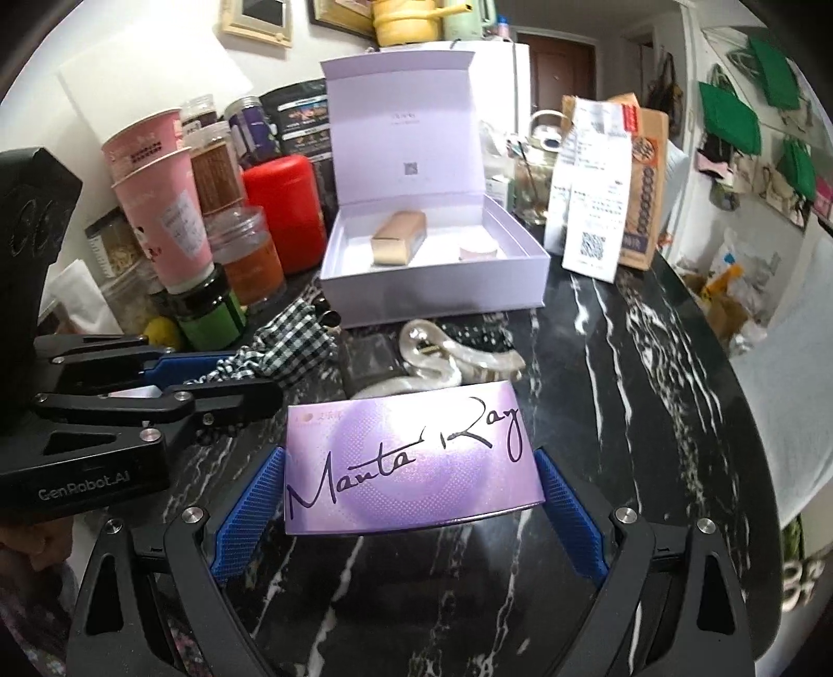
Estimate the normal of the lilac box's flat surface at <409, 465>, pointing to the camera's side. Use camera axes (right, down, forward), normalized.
[-0.03, -0.62, -0.78]
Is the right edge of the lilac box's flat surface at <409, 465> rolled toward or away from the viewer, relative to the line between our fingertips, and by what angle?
3° toward the viewer
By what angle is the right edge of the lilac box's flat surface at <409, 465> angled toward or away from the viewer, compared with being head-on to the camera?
3° toward the viewer
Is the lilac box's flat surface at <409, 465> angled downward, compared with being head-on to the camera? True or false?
False
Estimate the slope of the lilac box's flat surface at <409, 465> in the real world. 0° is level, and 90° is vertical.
10°
